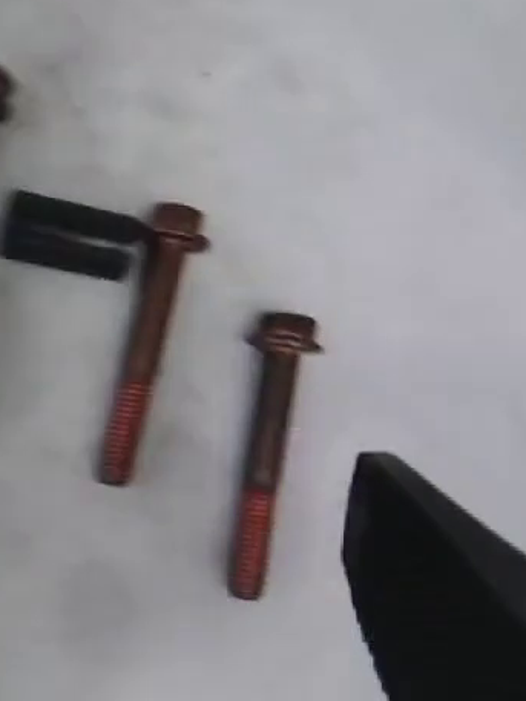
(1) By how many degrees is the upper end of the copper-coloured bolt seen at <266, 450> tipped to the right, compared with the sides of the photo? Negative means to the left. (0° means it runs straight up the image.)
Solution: 9
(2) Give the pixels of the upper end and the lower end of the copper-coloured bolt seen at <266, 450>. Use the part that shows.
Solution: <288, 312> and <243, 599>
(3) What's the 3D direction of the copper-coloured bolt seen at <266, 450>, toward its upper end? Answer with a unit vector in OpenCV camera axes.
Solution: [0.16, -0.98, 0.14]
